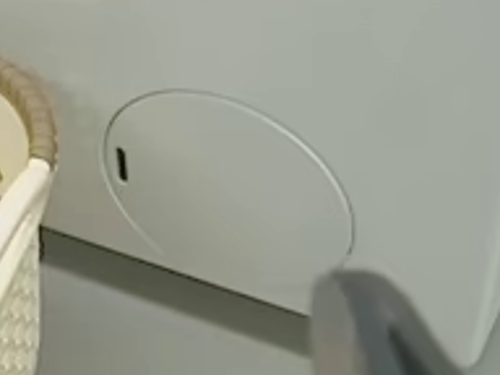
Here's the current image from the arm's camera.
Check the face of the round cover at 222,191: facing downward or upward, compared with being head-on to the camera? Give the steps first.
Normal (right, down, forward): (-0.36, 0.64, -0.68)
Result: downward

